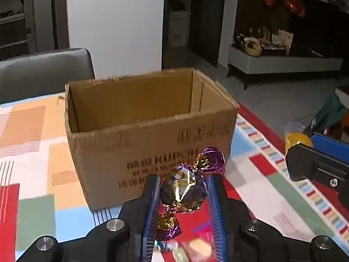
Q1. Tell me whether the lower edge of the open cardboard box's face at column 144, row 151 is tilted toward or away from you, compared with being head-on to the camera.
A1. away

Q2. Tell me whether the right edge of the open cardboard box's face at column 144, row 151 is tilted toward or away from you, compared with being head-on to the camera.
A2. away

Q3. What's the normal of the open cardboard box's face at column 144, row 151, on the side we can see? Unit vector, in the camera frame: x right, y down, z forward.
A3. (0.36, 0.58, -0.73)

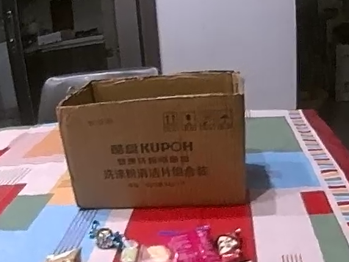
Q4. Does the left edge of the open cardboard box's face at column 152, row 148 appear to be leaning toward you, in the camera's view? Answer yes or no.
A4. no

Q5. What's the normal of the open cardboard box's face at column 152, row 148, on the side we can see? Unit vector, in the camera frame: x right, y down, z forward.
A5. (-0.11, 0.36, -0.92)

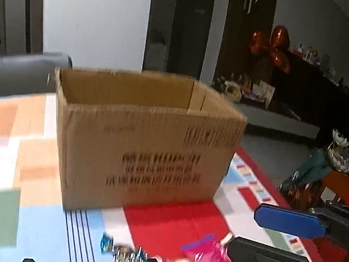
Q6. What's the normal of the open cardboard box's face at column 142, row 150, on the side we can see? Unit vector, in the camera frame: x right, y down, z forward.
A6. (0.39, 0.52, -0.76)

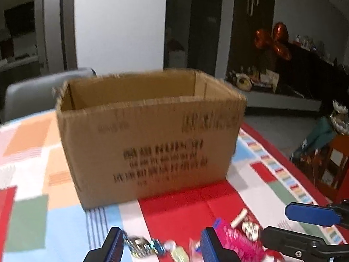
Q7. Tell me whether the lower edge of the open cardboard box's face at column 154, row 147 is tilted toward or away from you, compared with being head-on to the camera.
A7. away

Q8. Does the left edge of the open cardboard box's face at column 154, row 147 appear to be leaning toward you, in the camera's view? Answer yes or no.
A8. yes

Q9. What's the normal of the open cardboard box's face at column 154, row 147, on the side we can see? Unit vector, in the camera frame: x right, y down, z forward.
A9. (0.36, 0.50, -0.79)

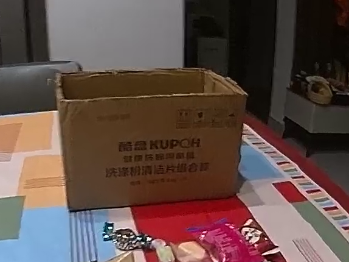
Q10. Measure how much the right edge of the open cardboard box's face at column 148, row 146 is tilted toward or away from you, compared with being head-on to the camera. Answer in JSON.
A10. {"direction": "away", "degrees": 13}

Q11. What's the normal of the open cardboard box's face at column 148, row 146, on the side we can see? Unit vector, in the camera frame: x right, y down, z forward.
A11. (0.27, 0.38, -0.88)

